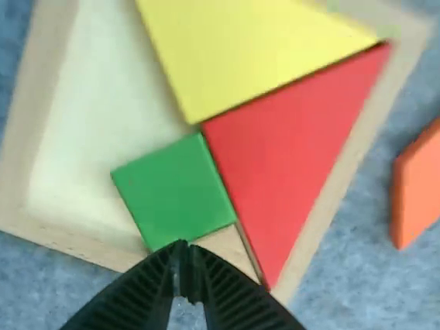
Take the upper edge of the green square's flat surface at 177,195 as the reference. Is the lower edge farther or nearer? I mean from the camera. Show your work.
Normal (right, down, forward): x=0.01, y=0.18, z=-0.98
Result: Farther.
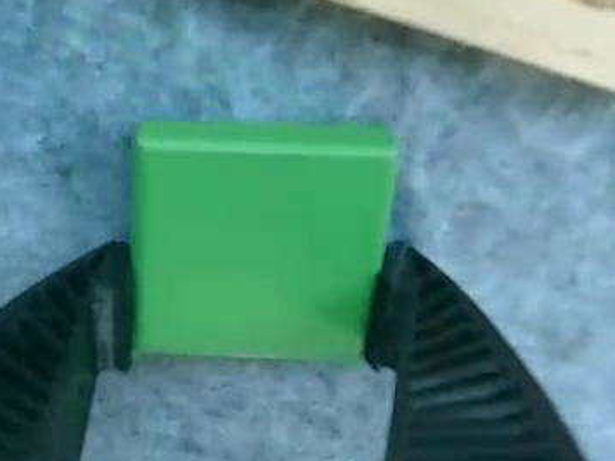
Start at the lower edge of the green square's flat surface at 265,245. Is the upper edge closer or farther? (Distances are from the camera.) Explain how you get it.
Normal (right, down, forward): x=0.10, y=0.54, z=-0.84
Result: Closer.
